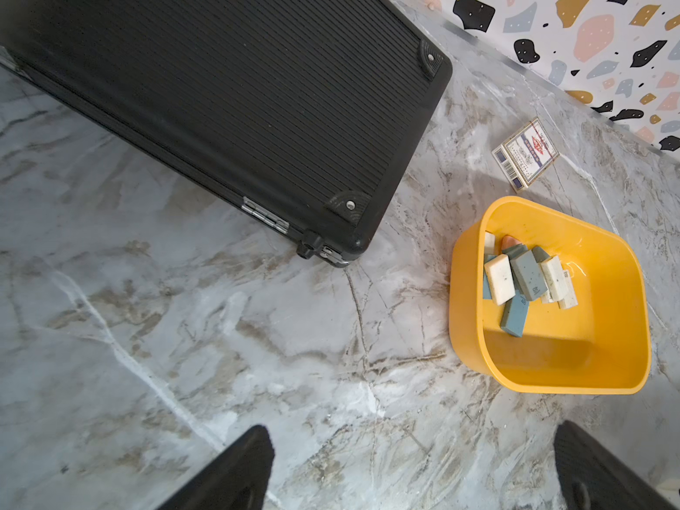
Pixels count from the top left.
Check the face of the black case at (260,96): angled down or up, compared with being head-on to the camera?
Up
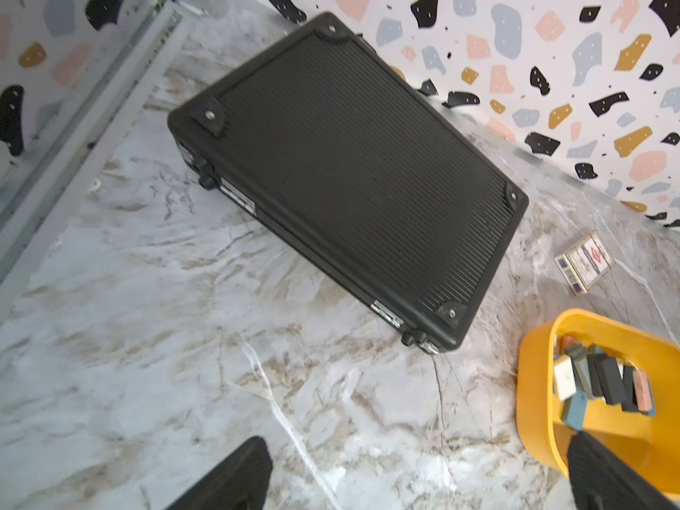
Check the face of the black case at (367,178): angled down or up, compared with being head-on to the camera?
Up
